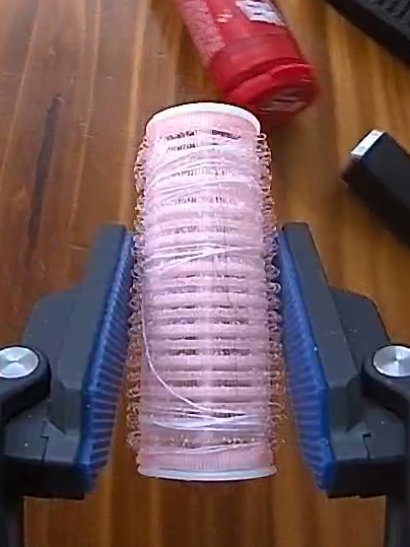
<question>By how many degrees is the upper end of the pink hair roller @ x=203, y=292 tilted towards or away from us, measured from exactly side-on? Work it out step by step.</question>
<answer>Ends: upper x=203, y=103; lower x=203, y=480
Axis, lower to upper (right, down, forward): x=0.00, y=-1.00, z=0.09
Result: 3° away from us.</answer>
